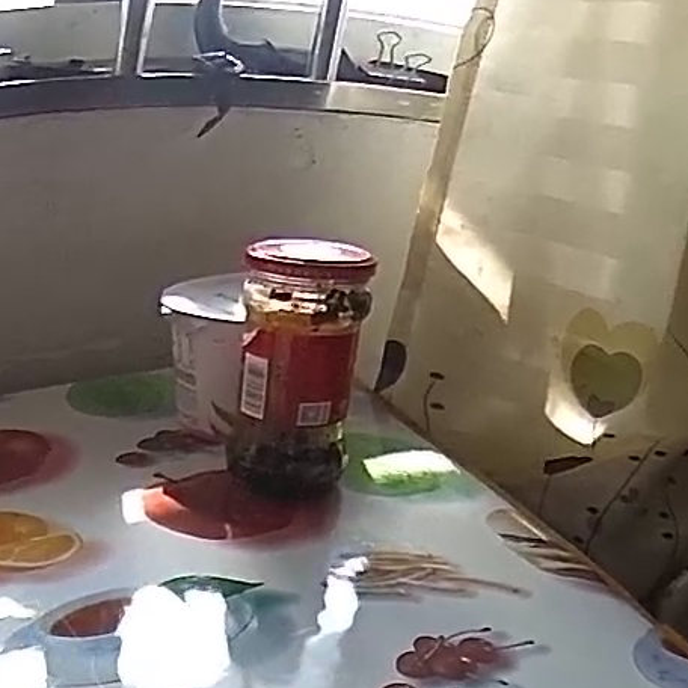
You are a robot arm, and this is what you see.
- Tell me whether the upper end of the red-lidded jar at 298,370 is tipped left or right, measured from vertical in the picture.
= Right
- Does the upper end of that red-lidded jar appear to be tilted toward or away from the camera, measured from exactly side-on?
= Toward
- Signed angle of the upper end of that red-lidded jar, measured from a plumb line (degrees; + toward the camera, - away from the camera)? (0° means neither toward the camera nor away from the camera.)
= -1
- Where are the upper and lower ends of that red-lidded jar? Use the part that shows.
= 318,240 and 281,501
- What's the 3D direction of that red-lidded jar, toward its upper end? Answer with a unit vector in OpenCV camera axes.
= (0.14, -0.95, -0.28)
